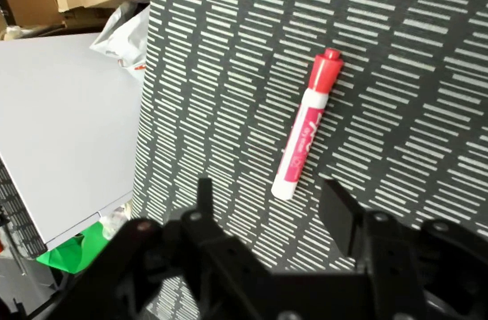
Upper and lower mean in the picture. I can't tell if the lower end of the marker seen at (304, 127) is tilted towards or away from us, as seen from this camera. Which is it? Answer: Away
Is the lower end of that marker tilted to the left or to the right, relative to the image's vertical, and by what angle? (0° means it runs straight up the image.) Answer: 20° left
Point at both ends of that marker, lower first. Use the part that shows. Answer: (278, 198) and (332, 48)
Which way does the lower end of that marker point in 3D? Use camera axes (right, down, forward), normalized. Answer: (-0.22, 0.84, 0.49)
